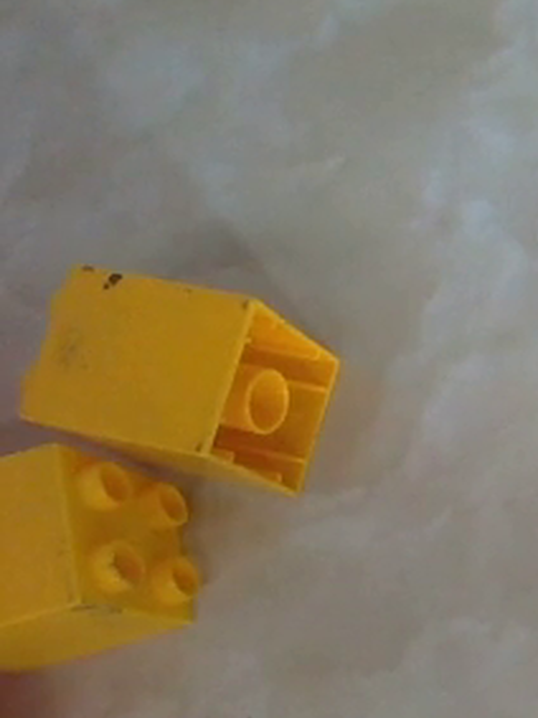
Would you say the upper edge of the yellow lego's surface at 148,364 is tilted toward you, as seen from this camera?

No

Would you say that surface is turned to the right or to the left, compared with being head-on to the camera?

To the left

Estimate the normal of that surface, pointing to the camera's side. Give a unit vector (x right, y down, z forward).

x=-0.51, y=-0.35, z=-0.79

